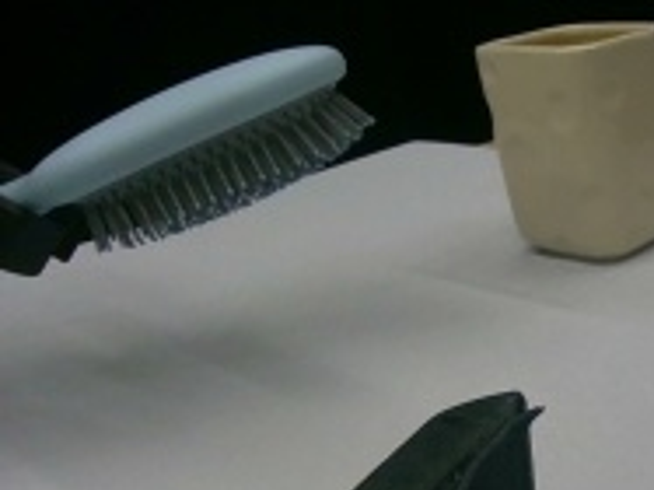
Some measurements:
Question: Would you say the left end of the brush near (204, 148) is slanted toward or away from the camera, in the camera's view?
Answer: Away

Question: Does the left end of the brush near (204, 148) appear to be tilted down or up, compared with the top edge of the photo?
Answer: Down

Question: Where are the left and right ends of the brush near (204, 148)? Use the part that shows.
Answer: (25, 223) and (357, 82)

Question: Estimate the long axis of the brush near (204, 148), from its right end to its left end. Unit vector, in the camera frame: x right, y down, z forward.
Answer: [-0.86, 0.49, 0.12]

